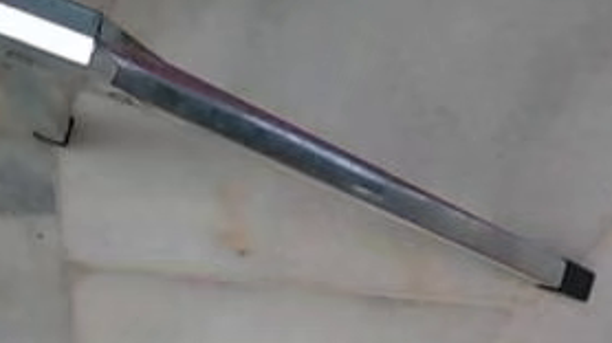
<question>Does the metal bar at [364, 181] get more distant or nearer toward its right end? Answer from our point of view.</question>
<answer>more distant</answer>
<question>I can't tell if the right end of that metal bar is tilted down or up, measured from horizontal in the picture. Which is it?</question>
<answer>down</answer>
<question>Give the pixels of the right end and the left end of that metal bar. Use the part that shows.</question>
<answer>[592, 289] and [101, 56]</answer>
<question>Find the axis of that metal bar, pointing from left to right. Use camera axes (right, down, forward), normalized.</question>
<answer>(0.79, 0.34, 0.52)</answer>
